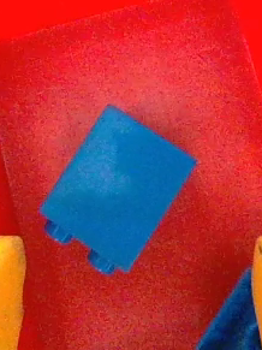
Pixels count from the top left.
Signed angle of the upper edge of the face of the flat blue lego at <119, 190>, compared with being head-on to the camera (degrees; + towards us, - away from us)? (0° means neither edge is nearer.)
3
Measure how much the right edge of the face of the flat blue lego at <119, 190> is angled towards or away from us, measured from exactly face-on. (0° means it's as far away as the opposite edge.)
3 degrees towards us
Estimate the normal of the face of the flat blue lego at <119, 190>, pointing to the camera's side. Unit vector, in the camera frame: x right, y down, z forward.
(-0.03, 0.02, -1.00)
